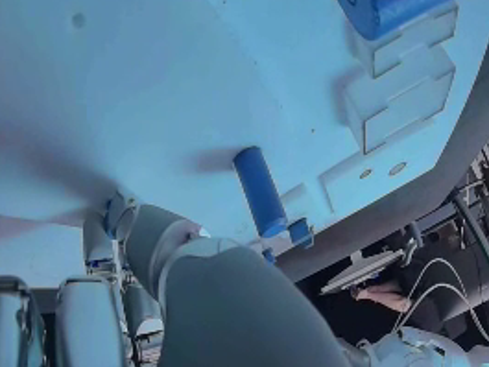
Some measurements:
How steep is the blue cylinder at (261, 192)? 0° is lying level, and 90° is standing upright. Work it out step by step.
Ends: upper (245, 150); lower (275, 235)
Axis, lower to upper (right, down, forward): [-0.33, -0.79, 0.51]
Up: [0.37, 0.82, -0.44]
Result: 86 degrees.
